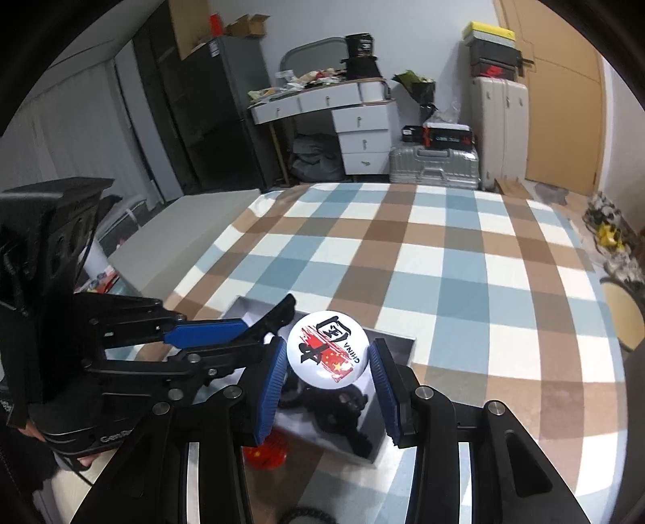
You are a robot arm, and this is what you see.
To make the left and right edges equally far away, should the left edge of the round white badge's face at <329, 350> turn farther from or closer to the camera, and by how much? Turn it 6 deg farther from the camera.
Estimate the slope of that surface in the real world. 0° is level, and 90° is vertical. 22 deg.
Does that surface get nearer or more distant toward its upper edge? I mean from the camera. More distant.
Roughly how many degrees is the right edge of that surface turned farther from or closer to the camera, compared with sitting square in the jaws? 6 deg farther.
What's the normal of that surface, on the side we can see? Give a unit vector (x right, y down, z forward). x=0.09, y=-0.61, z=-0.79
